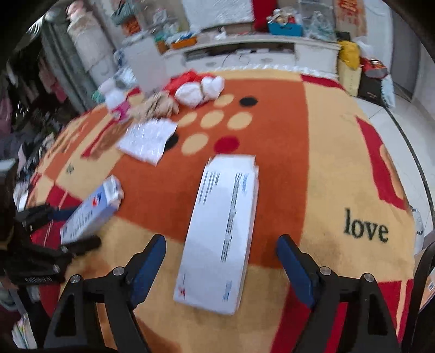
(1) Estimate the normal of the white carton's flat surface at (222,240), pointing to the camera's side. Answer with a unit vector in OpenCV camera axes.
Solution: (-0.26, -0.51, -0.82)
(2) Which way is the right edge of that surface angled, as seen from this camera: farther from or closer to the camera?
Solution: closer to the camera
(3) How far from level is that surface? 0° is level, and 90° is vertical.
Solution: 6°
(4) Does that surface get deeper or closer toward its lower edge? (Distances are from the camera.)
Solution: closer
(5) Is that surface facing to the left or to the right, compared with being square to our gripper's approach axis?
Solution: to the left
